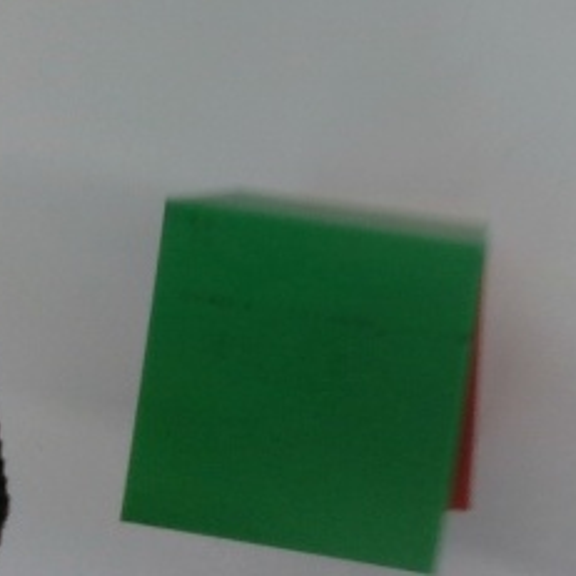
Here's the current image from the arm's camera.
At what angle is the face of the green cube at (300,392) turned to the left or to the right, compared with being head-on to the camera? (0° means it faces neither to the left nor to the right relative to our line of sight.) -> 5 deg left
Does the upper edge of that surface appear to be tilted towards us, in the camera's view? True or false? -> true
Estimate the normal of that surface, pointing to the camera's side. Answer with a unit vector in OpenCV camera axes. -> (-0.11, 0.08, -0.99)
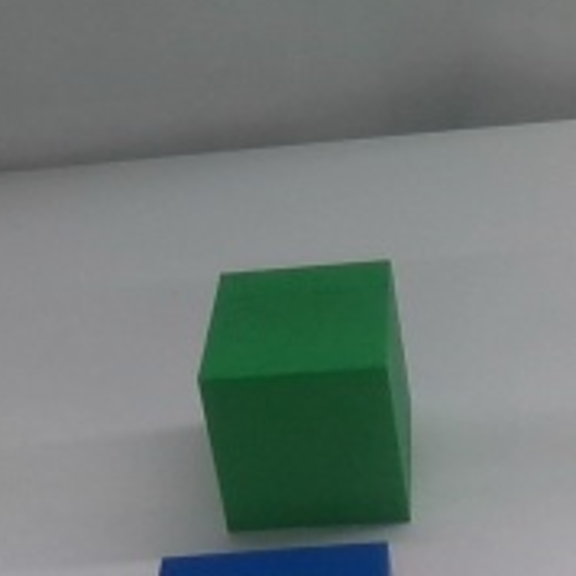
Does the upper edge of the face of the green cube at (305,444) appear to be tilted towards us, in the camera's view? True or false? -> true
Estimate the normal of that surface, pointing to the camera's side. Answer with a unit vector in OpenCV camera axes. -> (-0.02, 0.61, -0.79)
